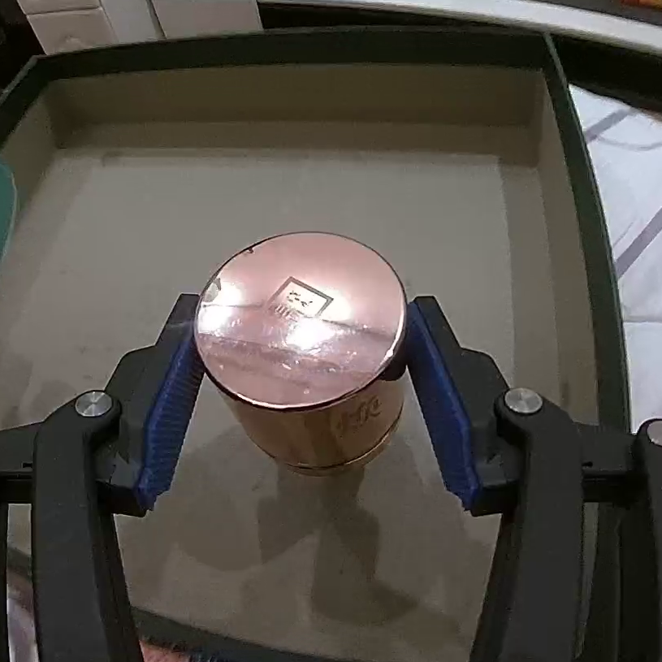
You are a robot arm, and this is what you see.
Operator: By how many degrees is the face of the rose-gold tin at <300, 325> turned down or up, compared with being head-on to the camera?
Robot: Up by 28 deg.
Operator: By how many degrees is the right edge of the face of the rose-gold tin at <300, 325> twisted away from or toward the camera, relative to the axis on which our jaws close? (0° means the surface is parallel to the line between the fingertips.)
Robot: Toward by 11 deg.
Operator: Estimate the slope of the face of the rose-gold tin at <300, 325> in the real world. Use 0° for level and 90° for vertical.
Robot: 4 deg.
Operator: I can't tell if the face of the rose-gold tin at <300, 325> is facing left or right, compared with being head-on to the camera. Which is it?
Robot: Left.
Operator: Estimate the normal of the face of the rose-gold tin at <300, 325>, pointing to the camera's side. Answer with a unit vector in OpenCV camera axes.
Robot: x=-0.15, y=-0.46, z=-0.88
